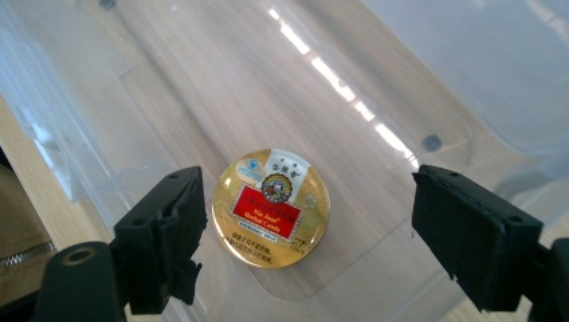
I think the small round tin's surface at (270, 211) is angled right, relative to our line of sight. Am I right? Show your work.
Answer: Normal (right, down, forward): x=-0.11, y=-0.21, z=-0.97
Result: No.
